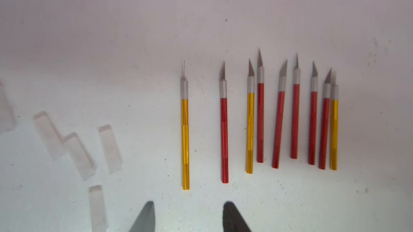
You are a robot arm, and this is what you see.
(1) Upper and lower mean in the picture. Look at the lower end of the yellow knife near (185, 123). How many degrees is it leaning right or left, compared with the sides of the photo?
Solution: right by 1 deg
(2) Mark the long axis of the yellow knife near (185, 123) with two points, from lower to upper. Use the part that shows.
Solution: (186, 190) and (183, 61)
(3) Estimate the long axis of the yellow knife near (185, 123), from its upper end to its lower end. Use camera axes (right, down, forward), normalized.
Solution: [0.03, 1.00, -0.01]
